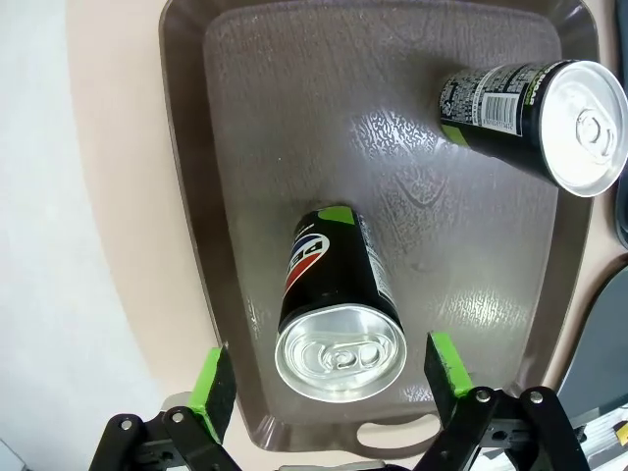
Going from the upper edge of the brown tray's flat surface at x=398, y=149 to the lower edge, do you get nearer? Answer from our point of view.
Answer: No.
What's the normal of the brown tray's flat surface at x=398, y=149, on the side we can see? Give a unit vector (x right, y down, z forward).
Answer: [0.00, 0.38, -0.92]
